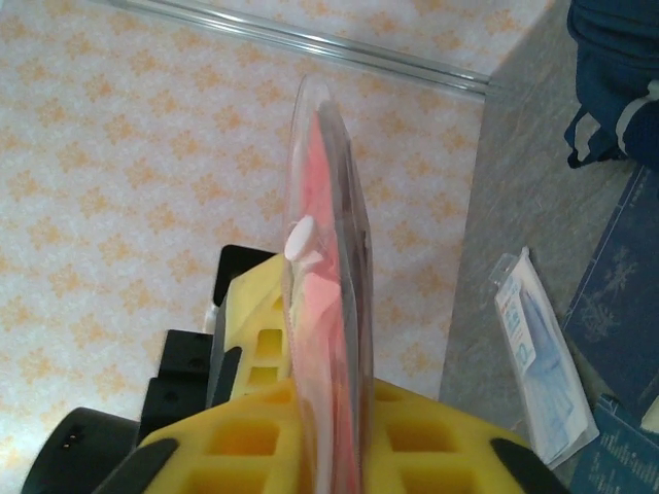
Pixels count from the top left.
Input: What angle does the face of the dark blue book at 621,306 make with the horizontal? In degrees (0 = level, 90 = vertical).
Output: 2 deg
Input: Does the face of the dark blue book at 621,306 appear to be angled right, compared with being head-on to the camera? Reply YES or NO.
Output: NO
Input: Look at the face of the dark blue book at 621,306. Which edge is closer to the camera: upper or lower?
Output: lower
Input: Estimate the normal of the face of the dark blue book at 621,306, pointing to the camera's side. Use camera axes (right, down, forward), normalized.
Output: (-0.97, -0.23, 0.03)
